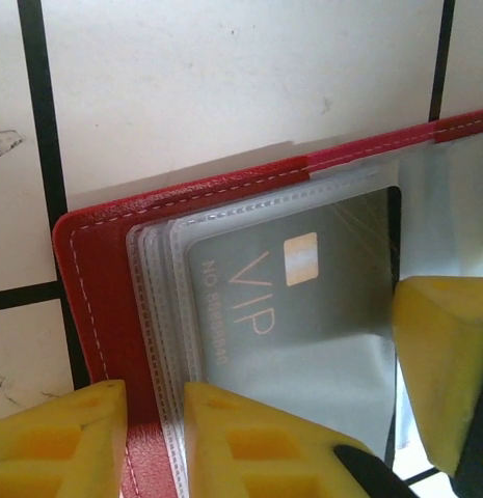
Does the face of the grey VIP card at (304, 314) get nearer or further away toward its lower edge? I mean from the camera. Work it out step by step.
Normal (right, down, forward): [0.55, 0.26, -0.80]
Result: further away
